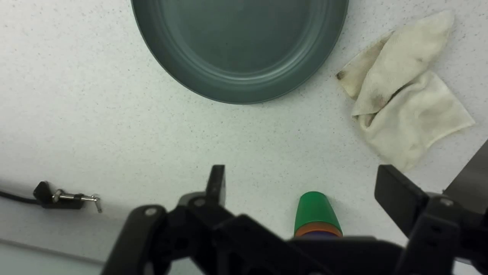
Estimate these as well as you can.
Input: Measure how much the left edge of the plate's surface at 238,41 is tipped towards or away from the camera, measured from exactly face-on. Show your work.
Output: Normal (right, down, forward): x=-0.10, y=0.50, z=-0.86
Result: away from the camera by 7°
